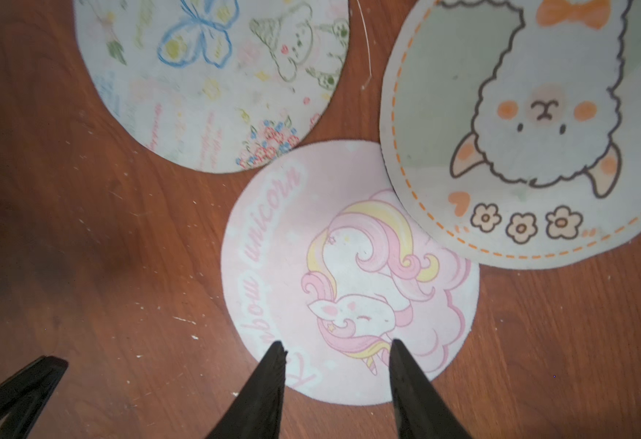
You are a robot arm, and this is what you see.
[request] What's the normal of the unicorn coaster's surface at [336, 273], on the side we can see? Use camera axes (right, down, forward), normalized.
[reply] [-0.18, 0.19, -0.96]
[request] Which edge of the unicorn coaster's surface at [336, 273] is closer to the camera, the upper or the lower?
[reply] upper
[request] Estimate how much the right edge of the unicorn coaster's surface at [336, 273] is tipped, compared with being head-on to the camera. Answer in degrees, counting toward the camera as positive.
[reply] 7
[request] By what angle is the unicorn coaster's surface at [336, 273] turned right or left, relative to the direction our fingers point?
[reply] left by 6 degrees
